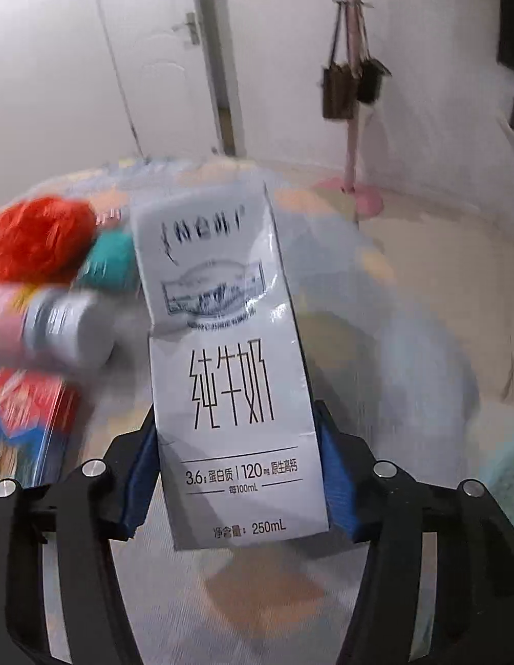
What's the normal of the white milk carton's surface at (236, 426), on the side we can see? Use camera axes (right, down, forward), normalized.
x=-0.02, y=-0.34, z=-0.94
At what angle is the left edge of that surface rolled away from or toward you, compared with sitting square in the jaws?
4 degrees away from me.
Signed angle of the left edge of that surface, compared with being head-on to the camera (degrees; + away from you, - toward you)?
5
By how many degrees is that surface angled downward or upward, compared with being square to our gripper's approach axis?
35 degrees upward.
